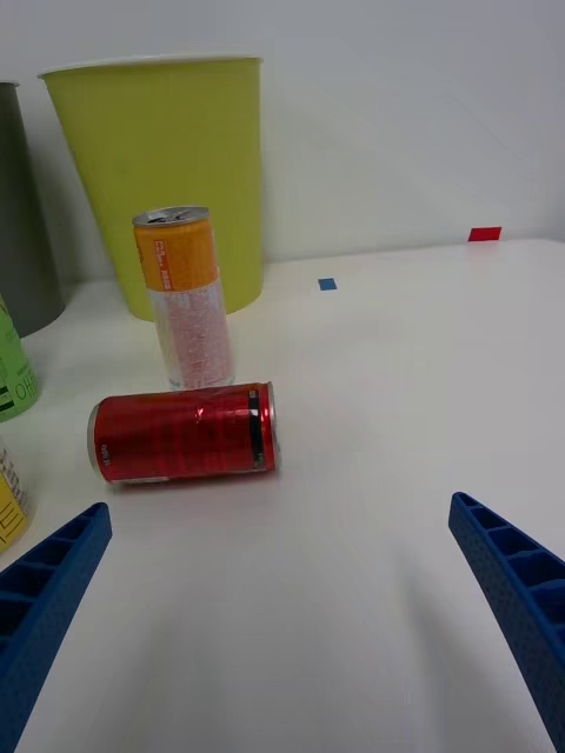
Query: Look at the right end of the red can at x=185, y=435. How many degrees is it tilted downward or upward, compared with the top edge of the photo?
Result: up by 5°
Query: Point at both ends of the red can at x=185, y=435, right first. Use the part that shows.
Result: x=277, y=427 and x=87, y=444
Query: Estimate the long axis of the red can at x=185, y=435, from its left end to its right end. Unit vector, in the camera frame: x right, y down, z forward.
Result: [1.00, -0.10, 0.00]
